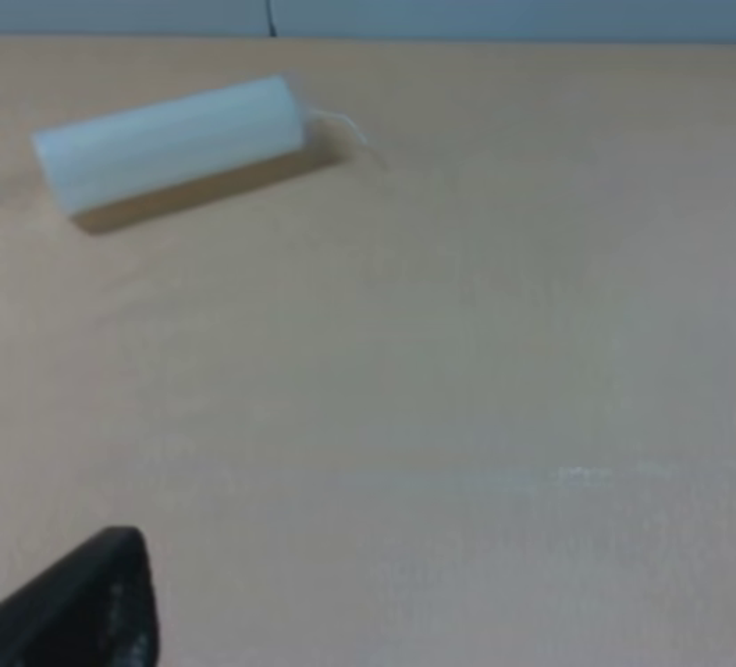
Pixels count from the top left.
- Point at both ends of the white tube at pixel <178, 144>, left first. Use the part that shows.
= <47, 180> and <301, 109>
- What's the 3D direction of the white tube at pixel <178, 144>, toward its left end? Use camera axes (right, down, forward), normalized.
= x=-0.91, y=0.35, z=-0.23
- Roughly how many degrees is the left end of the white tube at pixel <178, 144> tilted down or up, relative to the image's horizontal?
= Down by 16 degrees.
